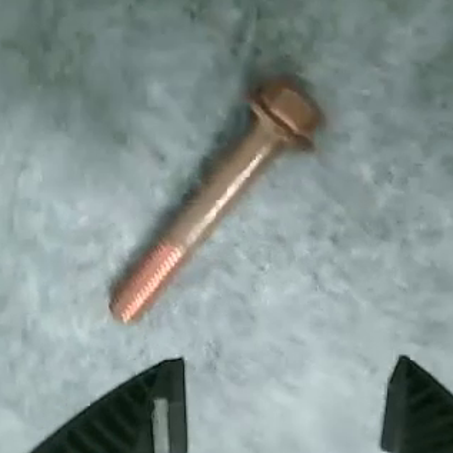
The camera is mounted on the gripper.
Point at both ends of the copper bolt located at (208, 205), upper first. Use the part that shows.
(303, 90) and (116, 317)

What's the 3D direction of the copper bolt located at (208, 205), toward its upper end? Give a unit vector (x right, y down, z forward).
x=0.63, y=-0.74, z=-0.24

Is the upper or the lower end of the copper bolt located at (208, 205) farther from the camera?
Lower

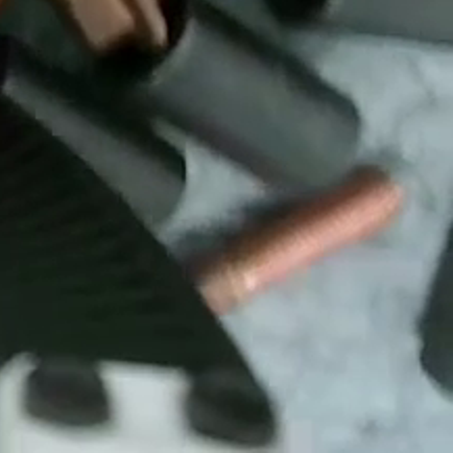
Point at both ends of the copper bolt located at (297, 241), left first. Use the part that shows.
(201, 293) and (398, 185)

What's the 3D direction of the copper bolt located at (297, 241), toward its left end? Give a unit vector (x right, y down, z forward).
x=-0.84, y=0.52, z=-0.12

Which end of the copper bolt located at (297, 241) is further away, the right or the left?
Right

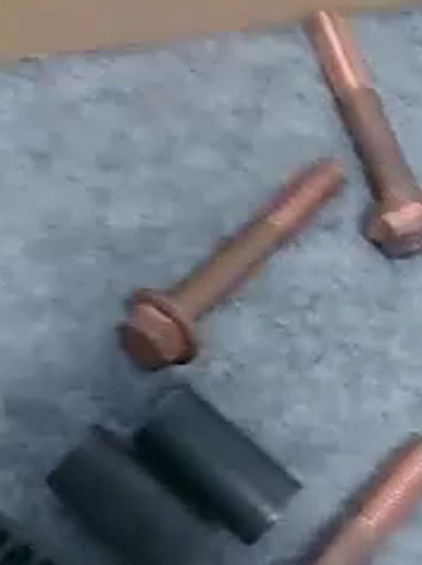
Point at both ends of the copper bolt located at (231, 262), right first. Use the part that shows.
(339, 163) and (130, 356)

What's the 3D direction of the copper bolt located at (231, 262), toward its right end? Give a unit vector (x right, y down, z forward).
x=0.59, y=-0.56, z=0.59

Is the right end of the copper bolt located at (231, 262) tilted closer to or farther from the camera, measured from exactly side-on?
Farther

